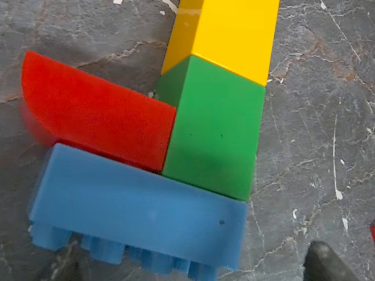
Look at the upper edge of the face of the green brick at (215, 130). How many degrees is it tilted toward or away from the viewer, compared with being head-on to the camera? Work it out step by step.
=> Normal (right, down, forward): [0.41, -0.09, -0.91]
Result: Away by 7 deg.
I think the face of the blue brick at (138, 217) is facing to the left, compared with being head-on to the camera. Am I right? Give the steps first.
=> Normal (right, down, forward): [0.40, -0.05, -0.91]
Result: No.
